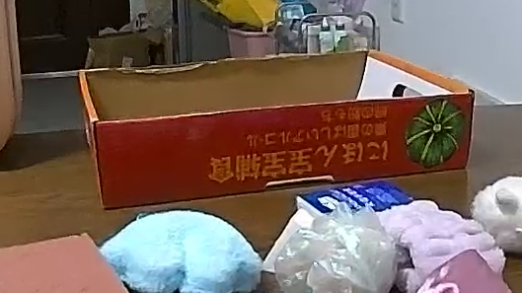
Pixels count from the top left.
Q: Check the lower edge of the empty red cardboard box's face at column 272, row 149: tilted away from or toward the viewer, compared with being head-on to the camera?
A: Away
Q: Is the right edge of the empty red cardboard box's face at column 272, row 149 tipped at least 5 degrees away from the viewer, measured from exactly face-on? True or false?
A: True
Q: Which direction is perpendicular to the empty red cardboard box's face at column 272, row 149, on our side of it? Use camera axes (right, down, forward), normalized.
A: [0.28, 0.32, -0.90]
